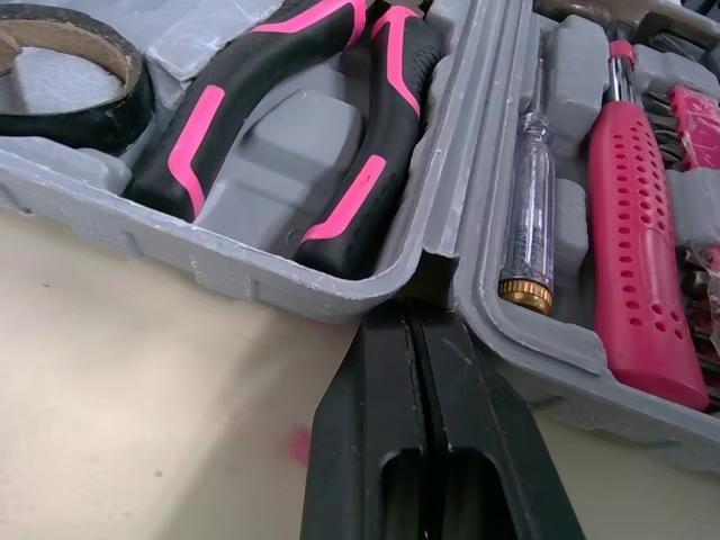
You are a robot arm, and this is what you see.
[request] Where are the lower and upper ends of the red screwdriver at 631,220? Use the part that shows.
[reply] 650,407 and 610,29
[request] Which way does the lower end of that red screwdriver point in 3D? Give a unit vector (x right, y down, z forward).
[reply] (-0.28, 0.77, -0.57)
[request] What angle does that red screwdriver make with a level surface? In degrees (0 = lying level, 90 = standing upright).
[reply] 1 degree
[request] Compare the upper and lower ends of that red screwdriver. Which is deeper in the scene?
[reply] The upper end
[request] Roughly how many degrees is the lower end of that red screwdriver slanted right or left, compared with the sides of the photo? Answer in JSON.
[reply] {"direction": "right", "degrees": 6}
